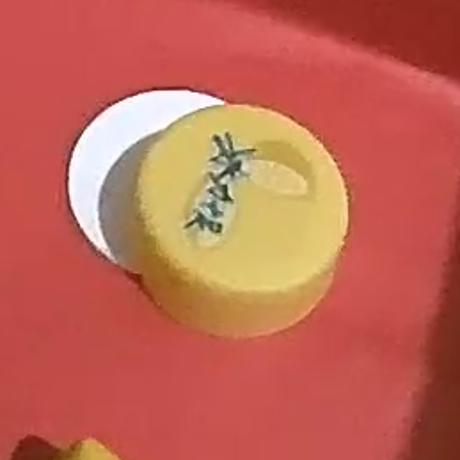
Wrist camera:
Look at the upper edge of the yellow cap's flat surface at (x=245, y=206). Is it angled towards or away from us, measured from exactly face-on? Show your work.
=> Normal (right, down, forward): x=0.08, y=-0.50, z=-0.86
Result: Away
